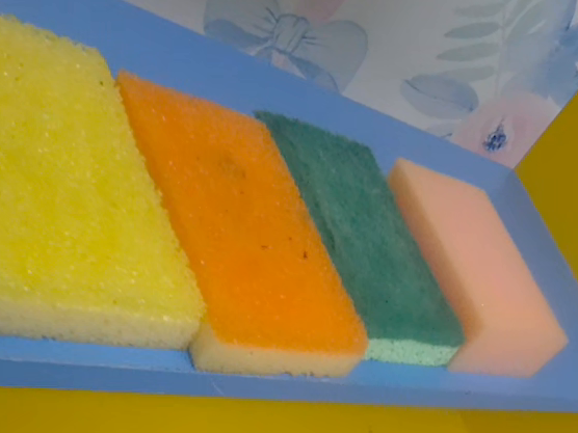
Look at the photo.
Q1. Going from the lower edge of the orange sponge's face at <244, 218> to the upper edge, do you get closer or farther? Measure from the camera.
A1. farther

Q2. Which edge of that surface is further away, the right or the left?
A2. right

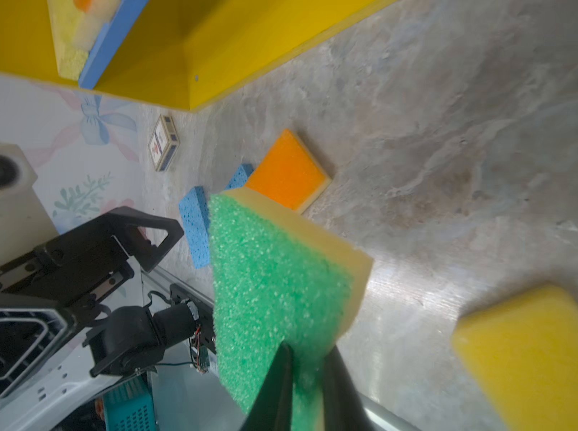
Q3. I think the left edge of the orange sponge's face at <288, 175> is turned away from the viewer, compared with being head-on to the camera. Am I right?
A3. yes

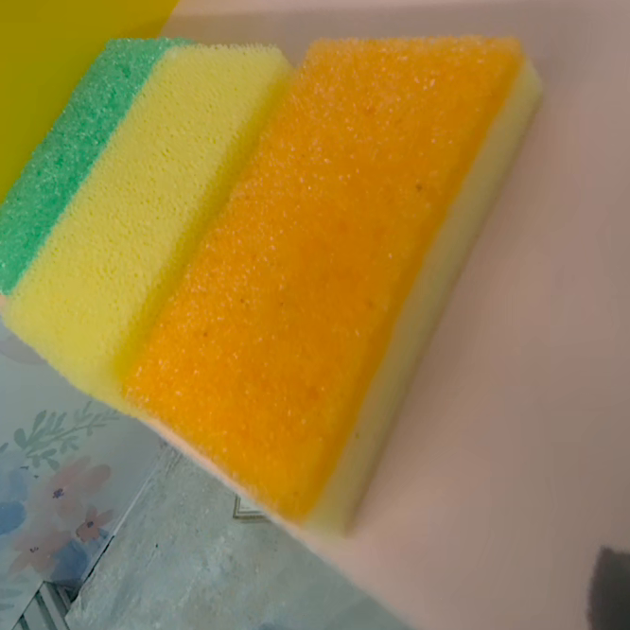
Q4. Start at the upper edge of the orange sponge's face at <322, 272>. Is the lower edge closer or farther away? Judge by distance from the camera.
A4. closer

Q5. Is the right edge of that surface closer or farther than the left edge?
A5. closer

